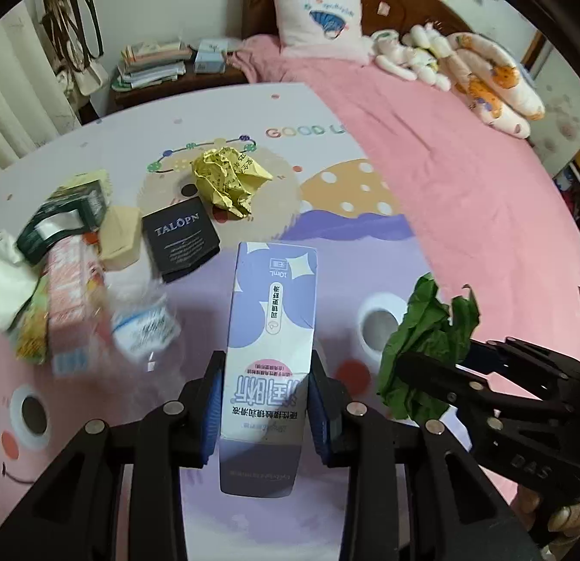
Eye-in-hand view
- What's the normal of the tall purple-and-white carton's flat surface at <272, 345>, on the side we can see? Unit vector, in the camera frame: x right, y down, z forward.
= [0.14, -0.28, -0.95]
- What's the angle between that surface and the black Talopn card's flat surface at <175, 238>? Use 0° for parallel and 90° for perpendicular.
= 8 deg
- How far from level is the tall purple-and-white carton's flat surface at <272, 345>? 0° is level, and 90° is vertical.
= 5 deg
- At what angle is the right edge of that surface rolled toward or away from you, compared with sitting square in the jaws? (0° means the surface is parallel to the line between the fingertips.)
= away from me by 1 deg
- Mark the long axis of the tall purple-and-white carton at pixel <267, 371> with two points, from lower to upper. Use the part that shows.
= <257, 497> and <276, 243>
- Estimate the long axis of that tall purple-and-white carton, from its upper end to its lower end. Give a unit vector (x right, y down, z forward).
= [-0.05, 0.96, -0.28]
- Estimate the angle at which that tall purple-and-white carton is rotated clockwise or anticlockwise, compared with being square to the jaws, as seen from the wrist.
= clockwise by 5 deg
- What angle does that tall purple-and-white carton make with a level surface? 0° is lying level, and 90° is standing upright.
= 6 deg
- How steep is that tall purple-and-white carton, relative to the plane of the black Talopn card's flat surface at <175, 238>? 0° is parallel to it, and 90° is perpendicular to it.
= 8 deg
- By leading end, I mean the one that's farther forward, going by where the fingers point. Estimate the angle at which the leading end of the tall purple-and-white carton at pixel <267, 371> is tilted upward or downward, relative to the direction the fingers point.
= upward by 61 deg
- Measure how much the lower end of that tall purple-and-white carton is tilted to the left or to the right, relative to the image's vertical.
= to the left by 4 deg
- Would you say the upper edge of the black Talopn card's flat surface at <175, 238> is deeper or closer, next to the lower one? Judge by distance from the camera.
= deeper
